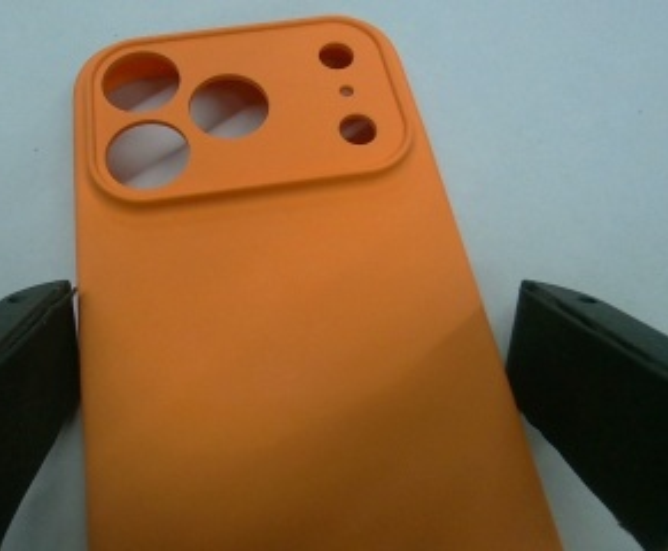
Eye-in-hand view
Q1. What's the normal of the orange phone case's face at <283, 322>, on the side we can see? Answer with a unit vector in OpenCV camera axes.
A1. [0.18, -0.32, -0.93]

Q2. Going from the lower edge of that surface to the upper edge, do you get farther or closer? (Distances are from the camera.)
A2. Farther.

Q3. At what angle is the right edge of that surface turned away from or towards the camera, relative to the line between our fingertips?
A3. 0°.

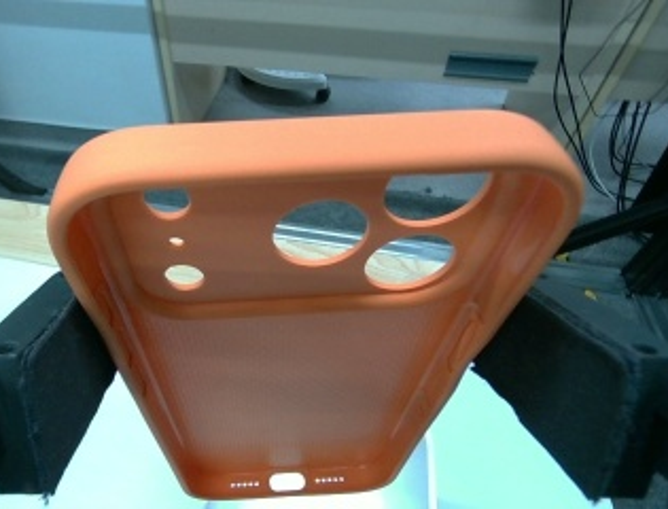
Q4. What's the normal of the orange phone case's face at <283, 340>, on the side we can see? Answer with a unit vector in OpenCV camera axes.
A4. [0.13, 0.71, -0.69]

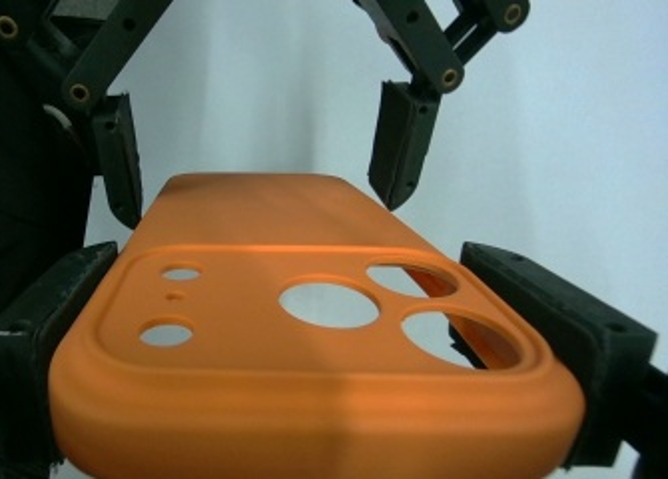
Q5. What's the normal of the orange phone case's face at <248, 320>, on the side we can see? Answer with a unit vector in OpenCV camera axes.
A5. [0.12, -0.90, -0.43]

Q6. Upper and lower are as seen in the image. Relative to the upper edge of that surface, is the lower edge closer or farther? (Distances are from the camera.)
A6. Closer.

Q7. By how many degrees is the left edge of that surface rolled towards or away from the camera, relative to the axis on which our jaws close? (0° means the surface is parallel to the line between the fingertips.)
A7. 2° towards the camera.

